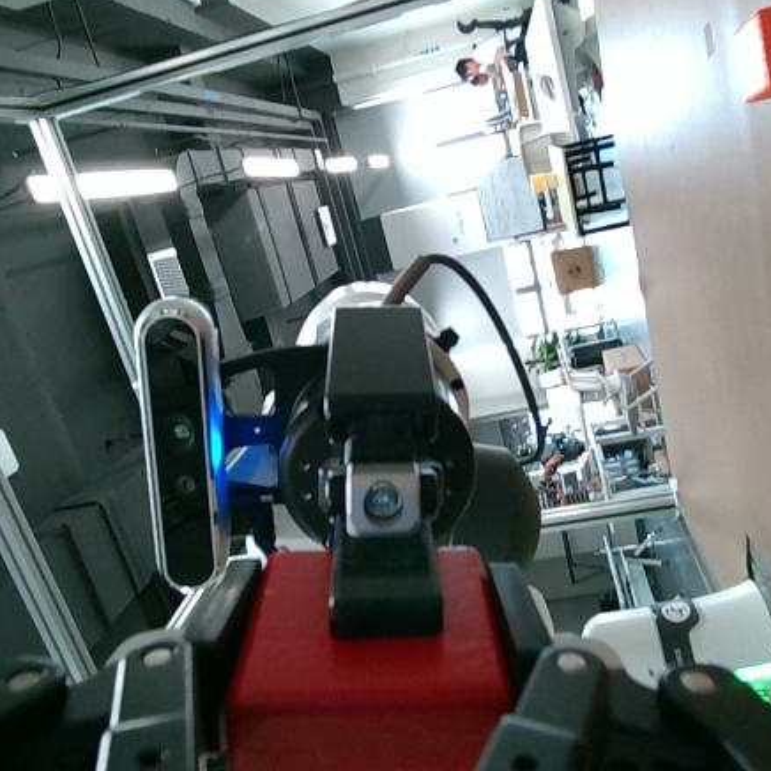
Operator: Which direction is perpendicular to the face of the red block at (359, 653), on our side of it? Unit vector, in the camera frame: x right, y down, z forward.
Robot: [-0.01, -0.92, -0.40]
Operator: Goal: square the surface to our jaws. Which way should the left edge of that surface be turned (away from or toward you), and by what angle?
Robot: Turn it away from me by 1 degree.
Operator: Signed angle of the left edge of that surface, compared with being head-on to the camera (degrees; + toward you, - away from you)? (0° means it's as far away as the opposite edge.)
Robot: -3
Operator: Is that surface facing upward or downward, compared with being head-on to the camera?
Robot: Upward.
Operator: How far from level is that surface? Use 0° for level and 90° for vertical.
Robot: 75 degrees.
